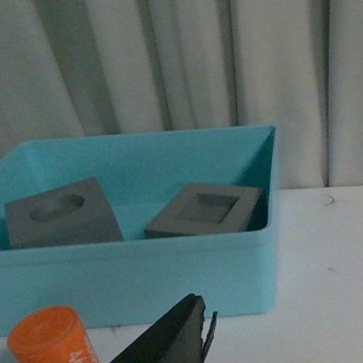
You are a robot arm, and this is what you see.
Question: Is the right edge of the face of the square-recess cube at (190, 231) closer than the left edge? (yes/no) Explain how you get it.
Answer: Normal (right, down, forward): (-0.17, -0.87, -0.47)
Result: yes

